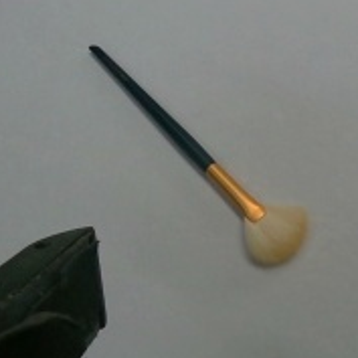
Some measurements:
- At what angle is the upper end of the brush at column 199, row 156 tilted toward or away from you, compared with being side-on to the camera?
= Away by 35°.
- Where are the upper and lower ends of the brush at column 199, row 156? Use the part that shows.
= column 92, row 45 and column 293, row 254
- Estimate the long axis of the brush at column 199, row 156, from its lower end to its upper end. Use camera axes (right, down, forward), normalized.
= [-0.57, -0.64, 0.52]
